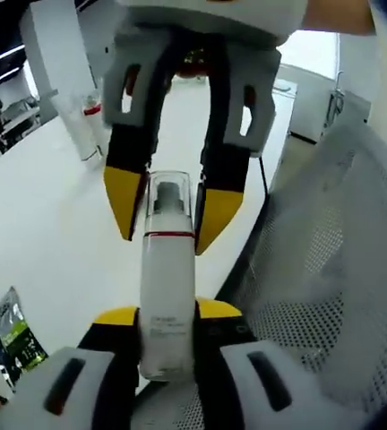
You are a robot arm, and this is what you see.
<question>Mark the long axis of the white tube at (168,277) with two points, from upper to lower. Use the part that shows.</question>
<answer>(171,172) and (164,380)</answer>
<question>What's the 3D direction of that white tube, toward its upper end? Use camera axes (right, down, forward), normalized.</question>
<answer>[-0.03, -0.90, 0.43]</answer>
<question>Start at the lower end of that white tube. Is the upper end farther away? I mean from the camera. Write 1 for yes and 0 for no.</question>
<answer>1</answer>
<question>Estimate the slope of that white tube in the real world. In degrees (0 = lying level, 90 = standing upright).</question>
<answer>15 degrees</answer>
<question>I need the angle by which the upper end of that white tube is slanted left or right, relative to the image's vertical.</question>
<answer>Right by 2 degrees</answer>
